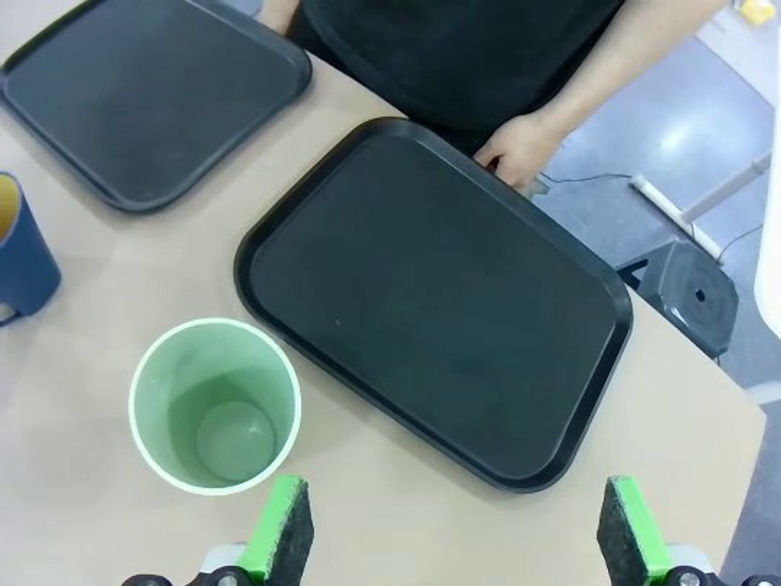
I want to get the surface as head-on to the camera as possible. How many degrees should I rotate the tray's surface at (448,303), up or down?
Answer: Turn it down by 22°.
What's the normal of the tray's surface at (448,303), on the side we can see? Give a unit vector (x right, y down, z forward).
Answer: x=0.21, y=-0.38, z=-0.90
